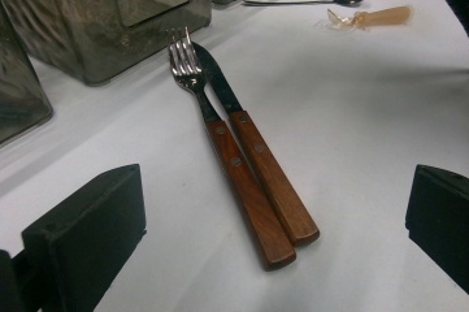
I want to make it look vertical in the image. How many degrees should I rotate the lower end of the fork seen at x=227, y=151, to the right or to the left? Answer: Turn it 26° left
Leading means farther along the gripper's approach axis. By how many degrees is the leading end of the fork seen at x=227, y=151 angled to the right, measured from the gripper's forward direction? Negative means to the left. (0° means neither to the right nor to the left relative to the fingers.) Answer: -26
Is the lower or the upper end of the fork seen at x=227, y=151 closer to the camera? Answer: Lower
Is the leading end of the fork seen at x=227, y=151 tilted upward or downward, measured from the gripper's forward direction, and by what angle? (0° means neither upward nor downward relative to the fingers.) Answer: 32° up
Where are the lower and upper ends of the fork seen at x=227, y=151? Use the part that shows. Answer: x=283, y=266 and x=170, y=31
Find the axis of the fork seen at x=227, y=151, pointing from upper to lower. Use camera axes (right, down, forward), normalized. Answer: (0.35, 0.70, -0.63)
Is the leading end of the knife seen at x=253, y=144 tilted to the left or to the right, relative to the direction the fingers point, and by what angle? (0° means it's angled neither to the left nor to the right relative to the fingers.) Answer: 25° left
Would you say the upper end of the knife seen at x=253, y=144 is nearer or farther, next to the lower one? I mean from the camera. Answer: Farther
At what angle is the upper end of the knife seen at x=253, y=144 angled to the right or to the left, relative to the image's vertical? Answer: 29° left
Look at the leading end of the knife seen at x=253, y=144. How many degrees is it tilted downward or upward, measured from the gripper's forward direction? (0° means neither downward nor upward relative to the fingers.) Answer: 32° up
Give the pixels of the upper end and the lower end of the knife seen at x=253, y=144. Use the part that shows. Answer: x=195, y=42 and x=309, y=243
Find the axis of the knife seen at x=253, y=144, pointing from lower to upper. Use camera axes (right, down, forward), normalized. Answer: (-0.34, -0.70, 0.63)
